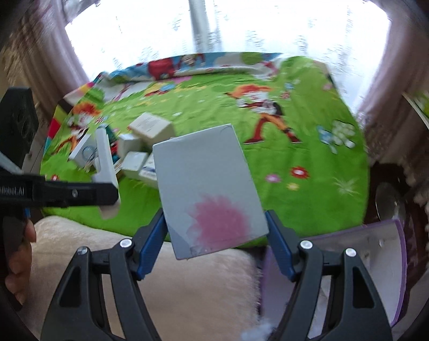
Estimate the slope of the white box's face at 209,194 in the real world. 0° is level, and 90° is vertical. 18°
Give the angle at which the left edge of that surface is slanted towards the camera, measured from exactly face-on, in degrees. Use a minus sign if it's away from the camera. -3
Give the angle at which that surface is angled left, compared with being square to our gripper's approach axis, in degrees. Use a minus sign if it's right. 1
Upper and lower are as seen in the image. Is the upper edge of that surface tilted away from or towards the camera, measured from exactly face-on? away
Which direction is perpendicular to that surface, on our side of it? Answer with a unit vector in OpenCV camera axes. [-0.02, -0.30, -0.95]
